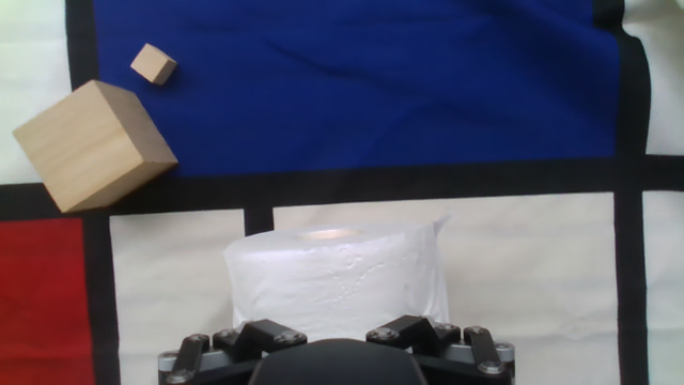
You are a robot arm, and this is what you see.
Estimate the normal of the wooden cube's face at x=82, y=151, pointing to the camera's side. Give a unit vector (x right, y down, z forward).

[-0.02, 0.05, -1.00]

